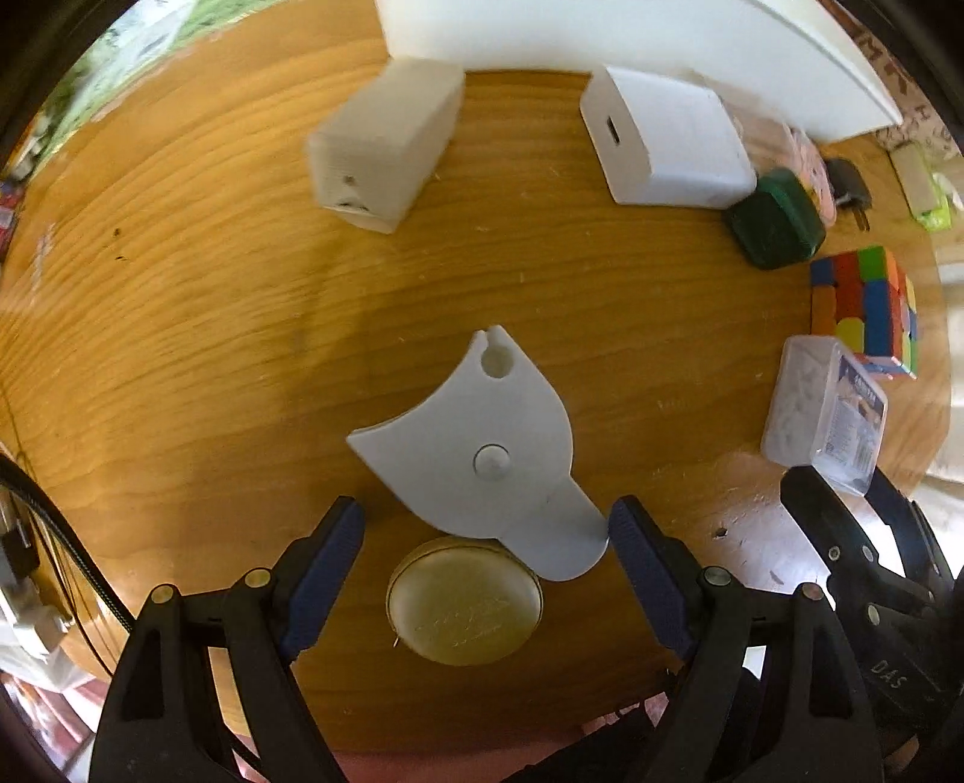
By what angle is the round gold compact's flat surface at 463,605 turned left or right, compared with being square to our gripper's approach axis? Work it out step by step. Normal (right, down, forward): (0.07, -0.04, -1.00)
Fingers: (-0.01, -0.24, 0.97)
Result: Right by 3°
